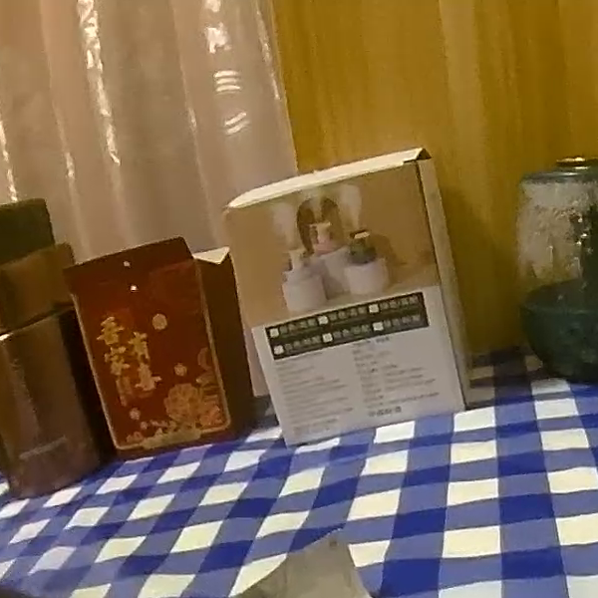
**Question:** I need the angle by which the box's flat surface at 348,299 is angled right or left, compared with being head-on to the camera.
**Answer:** 10° left

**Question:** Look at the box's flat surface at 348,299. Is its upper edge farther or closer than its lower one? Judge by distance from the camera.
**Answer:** closer

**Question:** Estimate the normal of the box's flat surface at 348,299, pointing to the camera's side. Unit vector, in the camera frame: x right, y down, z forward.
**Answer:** [-0.22, 0.19, -0.96]

